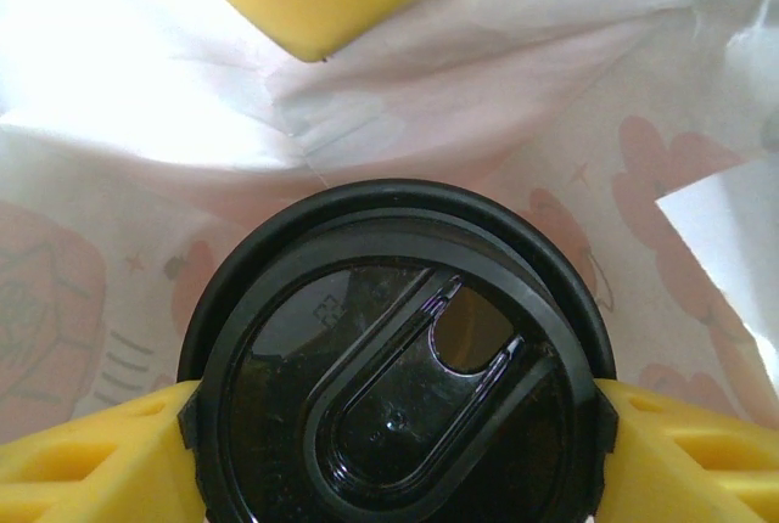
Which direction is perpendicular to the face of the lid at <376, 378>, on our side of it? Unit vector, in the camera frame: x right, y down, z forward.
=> (0.00, 0.04, -1.00)
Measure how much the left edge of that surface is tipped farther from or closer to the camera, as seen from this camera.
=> 1° farther.
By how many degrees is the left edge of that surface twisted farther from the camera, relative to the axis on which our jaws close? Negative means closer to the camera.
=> -1
